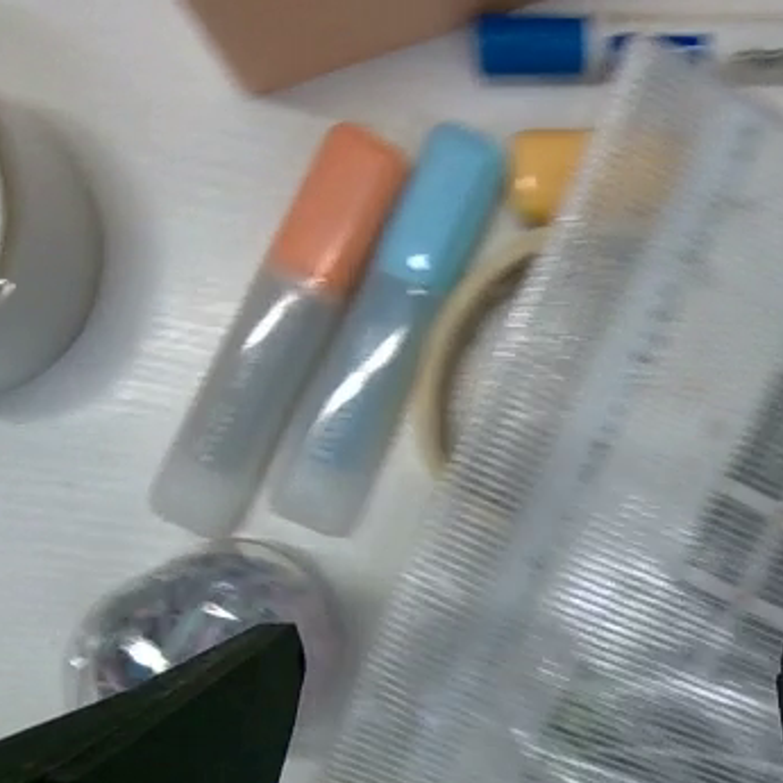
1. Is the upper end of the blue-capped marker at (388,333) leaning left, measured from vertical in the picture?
no
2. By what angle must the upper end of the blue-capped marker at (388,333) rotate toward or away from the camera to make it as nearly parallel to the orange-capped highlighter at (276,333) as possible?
0°
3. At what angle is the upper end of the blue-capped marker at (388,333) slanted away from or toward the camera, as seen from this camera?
toward by 2°
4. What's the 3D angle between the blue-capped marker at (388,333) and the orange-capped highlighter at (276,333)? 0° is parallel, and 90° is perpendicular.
3°
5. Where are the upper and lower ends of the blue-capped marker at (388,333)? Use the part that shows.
(477,131) and (304,524)
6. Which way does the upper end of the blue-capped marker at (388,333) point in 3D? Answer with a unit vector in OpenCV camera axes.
[0.41, -0.91, -0.08]
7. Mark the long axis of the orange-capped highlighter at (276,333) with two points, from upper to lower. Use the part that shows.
(374,134) and (183,527)
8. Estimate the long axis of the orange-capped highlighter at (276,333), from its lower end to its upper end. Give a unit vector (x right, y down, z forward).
[0.46, -0.88, -0.09]
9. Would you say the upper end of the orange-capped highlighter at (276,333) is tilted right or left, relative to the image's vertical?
right
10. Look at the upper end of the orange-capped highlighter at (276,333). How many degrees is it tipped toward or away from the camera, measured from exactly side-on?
toward by 5°
